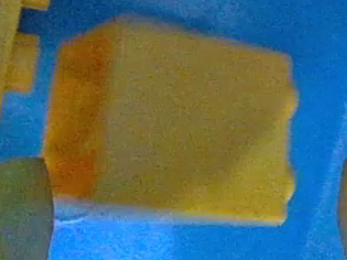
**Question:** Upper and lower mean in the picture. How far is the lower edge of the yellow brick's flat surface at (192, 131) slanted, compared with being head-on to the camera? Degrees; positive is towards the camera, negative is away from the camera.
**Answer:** -4

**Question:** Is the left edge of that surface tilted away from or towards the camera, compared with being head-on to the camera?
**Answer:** towards

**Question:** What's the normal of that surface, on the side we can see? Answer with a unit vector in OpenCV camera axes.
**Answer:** x=0.38, y=0.07, z=-0.92

